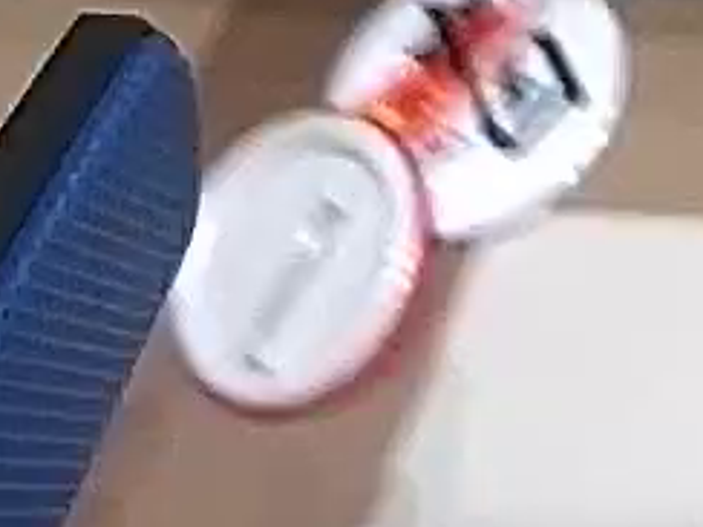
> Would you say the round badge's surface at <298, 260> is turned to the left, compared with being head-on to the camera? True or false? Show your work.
Normal (right, down, forward): x=-0.58, y=-0.39, z=-0.72
Result: True
